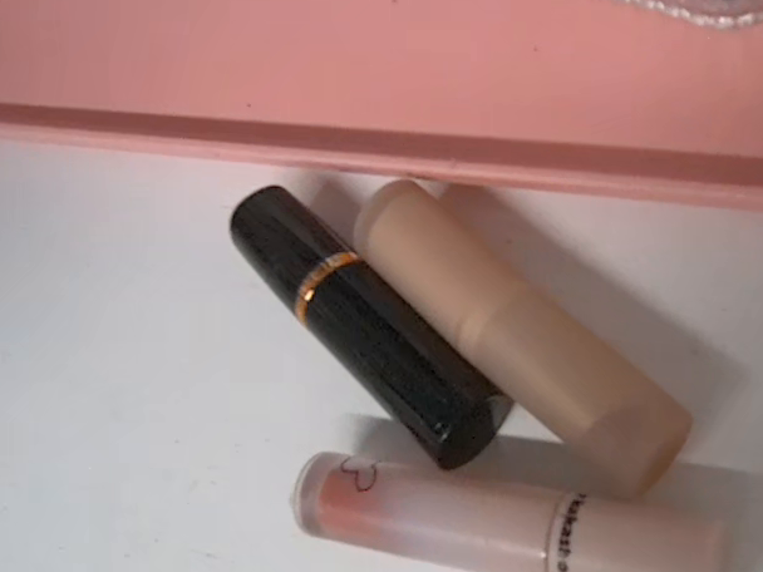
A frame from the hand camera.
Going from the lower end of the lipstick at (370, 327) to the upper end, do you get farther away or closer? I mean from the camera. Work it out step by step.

Ends: upper (246, 196); lower (484, 448)
Axis, lower to upper (right, down, forward): x=-0.60, y=-0.58, z=0.55
Result: Farther away

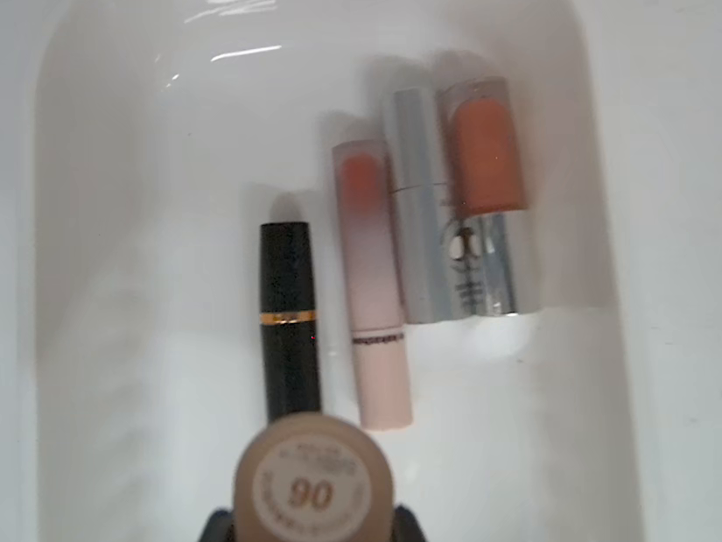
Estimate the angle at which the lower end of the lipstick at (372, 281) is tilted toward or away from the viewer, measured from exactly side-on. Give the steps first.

Ends: lower (388, 430); upper (357, 141)
Axis, upper to lower (right, down, forward): x=0.10, y=0.99, z=-0.05
Result: 2° toward

